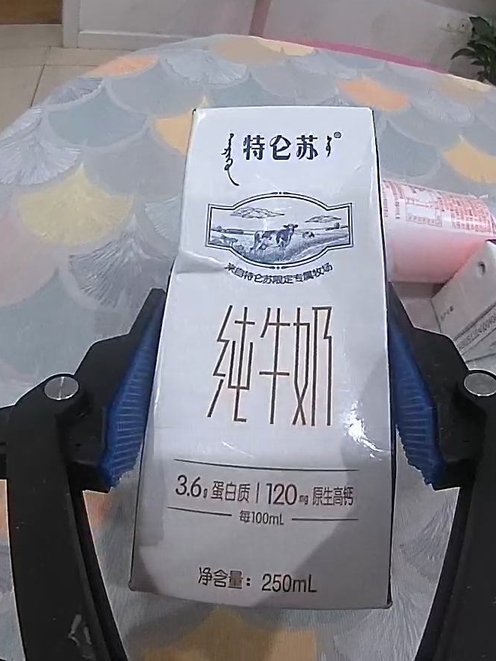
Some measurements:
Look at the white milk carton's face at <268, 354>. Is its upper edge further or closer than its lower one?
further
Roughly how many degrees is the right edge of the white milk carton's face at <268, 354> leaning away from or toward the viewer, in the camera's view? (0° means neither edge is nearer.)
5° toward the viewer
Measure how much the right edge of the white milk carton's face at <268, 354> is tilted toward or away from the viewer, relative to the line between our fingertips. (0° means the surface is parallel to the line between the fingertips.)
5° toward the viewer
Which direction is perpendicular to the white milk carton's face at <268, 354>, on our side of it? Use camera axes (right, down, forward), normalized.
x=-0.13, y=-0.25, z=-0.96
